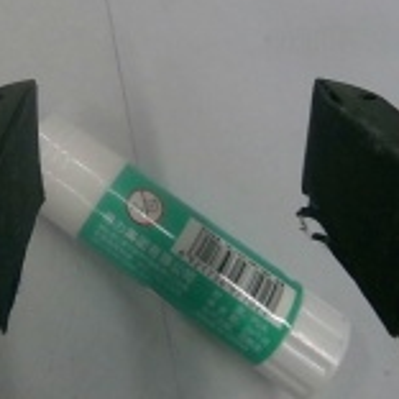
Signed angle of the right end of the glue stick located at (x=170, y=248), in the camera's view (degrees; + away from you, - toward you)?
5
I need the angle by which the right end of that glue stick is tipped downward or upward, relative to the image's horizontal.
35° down.
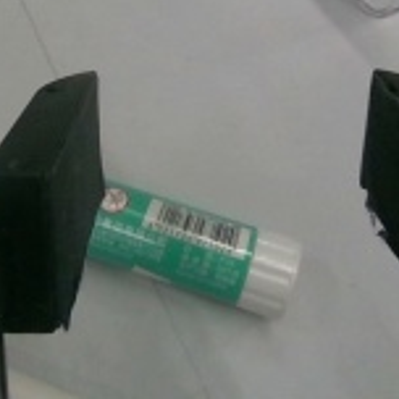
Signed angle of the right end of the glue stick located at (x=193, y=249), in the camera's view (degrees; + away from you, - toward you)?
-1
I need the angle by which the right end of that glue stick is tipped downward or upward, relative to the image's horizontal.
20° down.
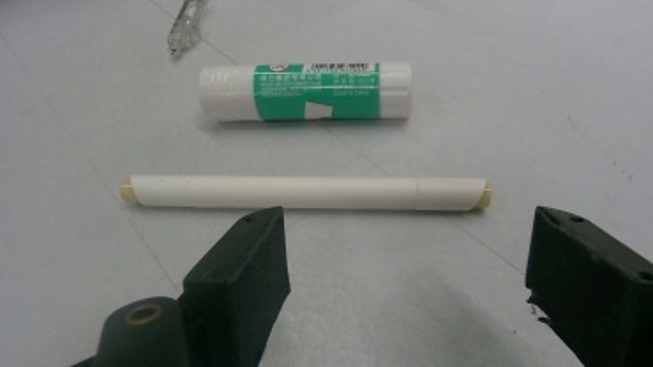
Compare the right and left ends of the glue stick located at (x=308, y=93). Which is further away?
Left.
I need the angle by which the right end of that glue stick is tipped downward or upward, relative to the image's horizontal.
1° up.
